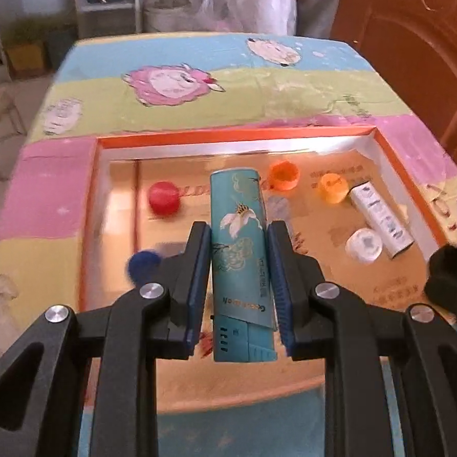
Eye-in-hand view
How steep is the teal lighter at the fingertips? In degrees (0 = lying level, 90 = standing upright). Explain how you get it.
Ends: upper <236, 168>; lower <243, 362>
Axis, lower to upper (right, down, forward): (-0.02, -0.93, 0.38)
Up: (0.09, -0.54, -0.84)
Result: 10°
